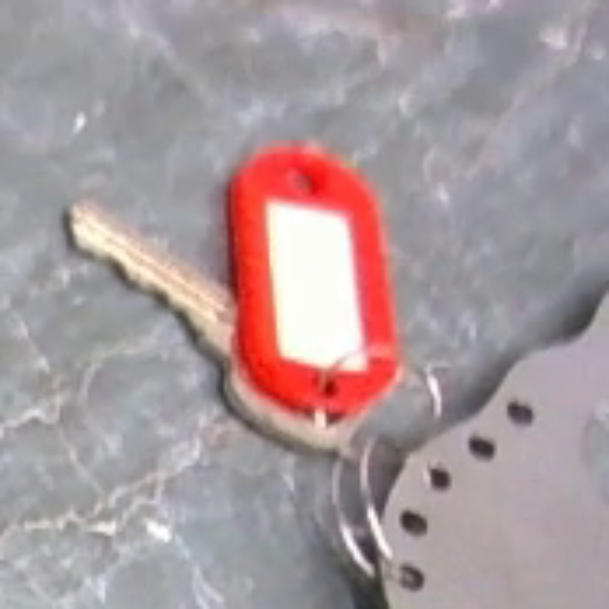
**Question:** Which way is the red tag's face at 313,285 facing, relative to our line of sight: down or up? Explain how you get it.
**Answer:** Normal (right, down, forward): (0.58, -0.56, -0.60)
Result: up

